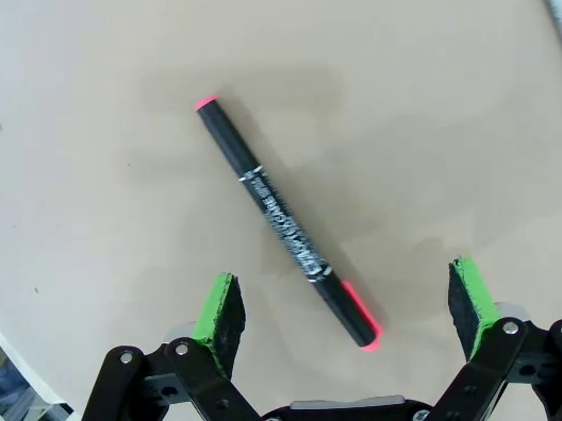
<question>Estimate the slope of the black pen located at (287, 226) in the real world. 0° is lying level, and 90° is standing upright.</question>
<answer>0 deg</answer>
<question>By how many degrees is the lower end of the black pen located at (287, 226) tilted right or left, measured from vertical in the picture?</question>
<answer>35 deg right</answer>
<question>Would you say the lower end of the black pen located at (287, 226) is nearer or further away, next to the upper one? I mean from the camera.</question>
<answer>Further away</answer>
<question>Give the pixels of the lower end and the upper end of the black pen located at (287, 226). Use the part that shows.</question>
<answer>(377, 348) and (202, 100)</answer>
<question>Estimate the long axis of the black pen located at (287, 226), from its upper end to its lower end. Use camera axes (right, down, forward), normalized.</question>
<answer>[0.56, 0.80, 0.22]</answer>
